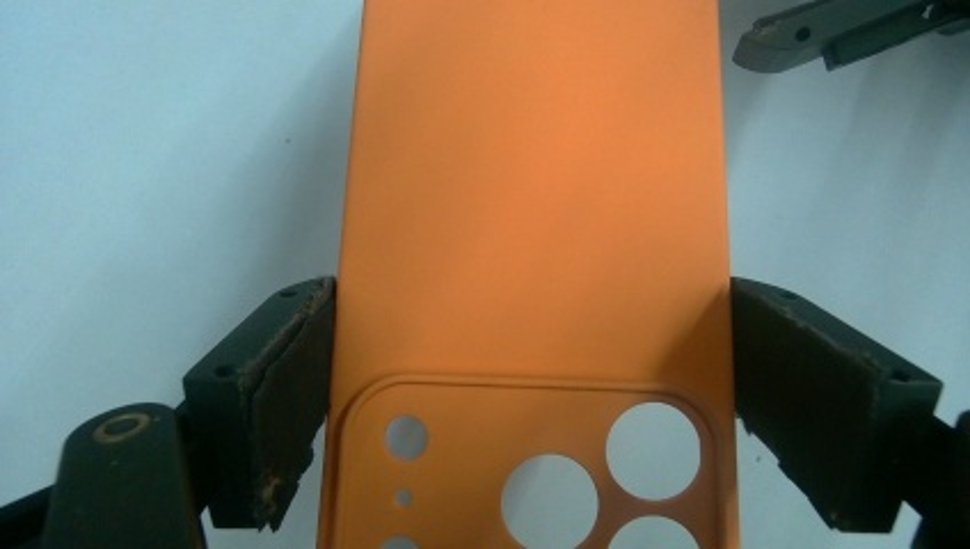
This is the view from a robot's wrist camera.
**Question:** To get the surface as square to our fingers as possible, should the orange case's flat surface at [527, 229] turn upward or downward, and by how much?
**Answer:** Turn it down by 26°.

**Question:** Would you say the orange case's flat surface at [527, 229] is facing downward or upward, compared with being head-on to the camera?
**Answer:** Up.

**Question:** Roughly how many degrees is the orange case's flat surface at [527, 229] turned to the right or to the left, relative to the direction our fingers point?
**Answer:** Right by 1°.

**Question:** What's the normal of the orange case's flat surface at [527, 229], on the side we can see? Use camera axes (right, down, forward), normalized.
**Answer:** x=0.02, y=-0.14, z=-0.99

